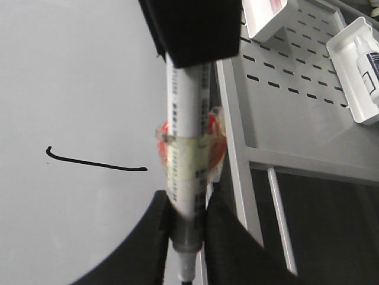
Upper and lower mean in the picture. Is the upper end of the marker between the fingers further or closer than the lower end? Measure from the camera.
closer
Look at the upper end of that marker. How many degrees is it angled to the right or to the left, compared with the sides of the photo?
right by 1 degree
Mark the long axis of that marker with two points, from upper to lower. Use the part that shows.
(188, 54) and (186, 283)
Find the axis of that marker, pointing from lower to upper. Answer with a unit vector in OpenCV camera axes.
x=0.01, y=-0.94, z=-0.34
